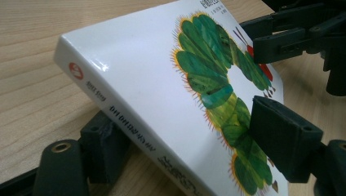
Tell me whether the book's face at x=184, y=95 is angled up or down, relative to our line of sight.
up
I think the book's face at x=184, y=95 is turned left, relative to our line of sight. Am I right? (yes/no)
no
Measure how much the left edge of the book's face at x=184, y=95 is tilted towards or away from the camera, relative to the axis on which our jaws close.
36 deg towards the camera
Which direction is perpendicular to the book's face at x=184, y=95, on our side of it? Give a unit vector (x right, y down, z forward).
(0.59, -0.41, -0.69)
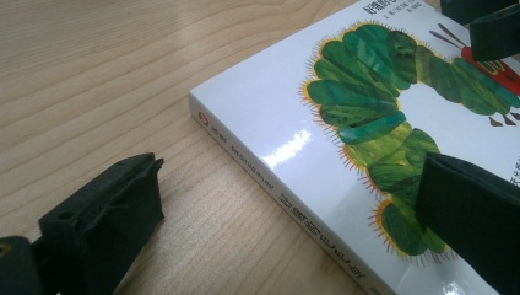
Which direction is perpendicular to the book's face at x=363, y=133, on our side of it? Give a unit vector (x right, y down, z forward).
(0.18, -0.50, -0.85)
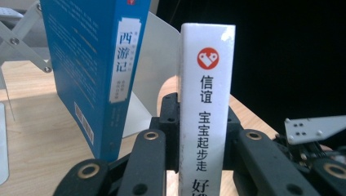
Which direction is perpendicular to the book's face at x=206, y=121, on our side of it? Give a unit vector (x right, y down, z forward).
(-0.01, 0.27, -0.96)
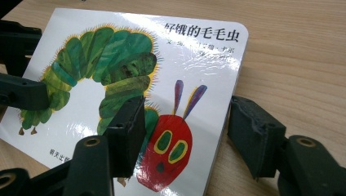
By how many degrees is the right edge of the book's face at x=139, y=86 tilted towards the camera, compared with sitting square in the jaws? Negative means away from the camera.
19
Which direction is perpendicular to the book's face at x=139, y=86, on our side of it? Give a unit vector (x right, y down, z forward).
(-0.32, -0.23, -0.92)
